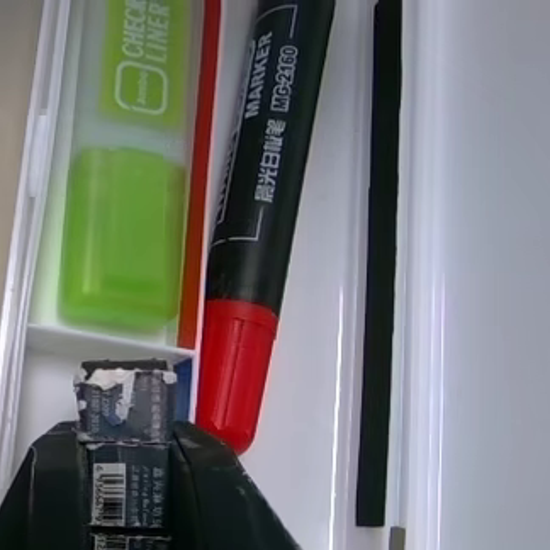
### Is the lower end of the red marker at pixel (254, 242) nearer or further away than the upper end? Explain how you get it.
Ends: lower (221, 449); upper (290, 0)
Axis, upper to lower (right, down, forward): (-0.11, 0.92, -0.38)
Result: Nearer

